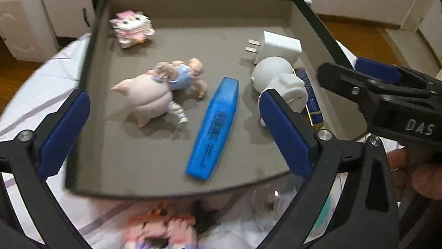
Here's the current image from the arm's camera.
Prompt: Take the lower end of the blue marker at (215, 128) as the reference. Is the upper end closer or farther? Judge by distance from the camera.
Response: Farther.

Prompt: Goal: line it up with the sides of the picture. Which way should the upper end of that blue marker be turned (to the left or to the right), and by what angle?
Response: Turn it left by 19 deg.

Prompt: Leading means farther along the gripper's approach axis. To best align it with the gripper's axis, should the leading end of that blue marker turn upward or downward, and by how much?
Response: Turn it down by 32 deg.

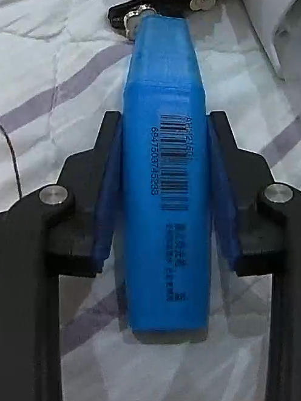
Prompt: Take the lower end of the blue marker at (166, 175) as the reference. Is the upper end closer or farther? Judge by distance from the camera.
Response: Farther.

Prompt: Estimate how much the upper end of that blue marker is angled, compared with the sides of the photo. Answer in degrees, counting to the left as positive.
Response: 0

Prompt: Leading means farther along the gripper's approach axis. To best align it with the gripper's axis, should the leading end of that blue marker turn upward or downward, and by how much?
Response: Turn it down by 41 deg.

